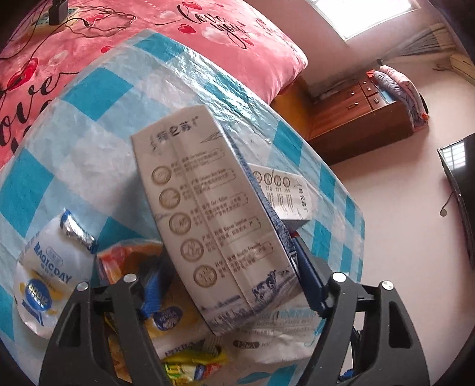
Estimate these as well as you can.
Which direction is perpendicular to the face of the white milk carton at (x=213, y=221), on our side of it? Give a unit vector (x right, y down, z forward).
[0.14, -0.28, -0.95]
